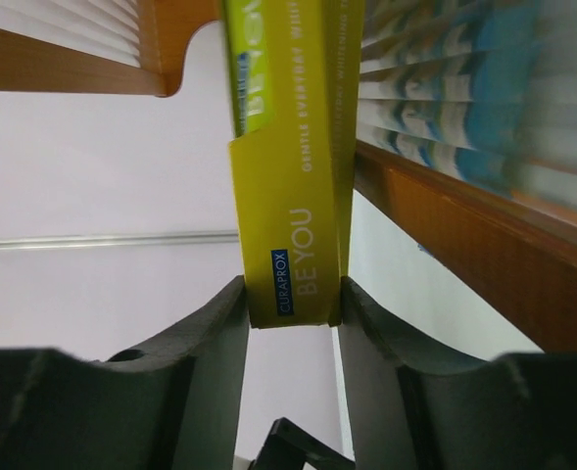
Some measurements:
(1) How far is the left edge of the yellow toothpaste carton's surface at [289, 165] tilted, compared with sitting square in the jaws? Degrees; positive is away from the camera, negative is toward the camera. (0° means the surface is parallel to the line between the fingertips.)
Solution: -2
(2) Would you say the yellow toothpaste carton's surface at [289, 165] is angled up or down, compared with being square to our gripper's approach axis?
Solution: Up.
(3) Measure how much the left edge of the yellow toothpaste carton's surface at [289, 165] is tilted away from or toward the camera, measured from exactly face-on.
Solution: 1° toward.
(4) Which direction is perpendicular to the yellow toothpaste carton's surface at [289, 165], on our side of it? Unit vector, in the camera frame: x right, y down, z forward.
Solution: (0.02, 0.27, -0.96)
